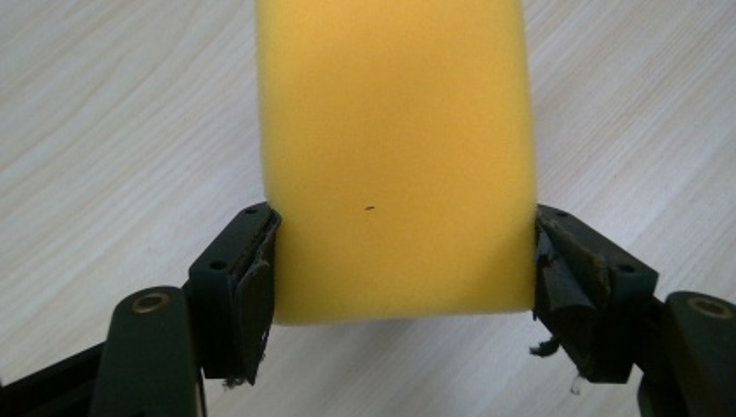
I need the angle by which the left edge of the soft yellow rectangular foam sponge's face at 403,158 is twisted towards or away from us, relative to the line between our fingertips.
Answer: Away by 2°.
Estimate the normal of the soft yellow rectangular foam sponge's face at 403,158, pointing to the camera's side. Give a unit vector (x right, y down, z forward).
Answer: (-0.04, -0.01, -1.00)
